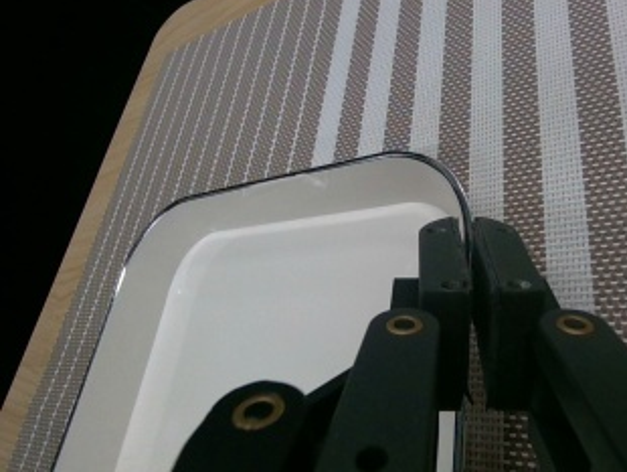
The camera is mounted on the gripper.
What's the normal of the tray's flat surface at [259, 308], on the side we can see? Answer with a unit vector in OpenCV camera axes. (-0.64, -0.35, -0.68)
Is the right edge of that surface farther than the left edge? No.
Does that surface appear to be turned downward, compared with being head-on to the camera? No.
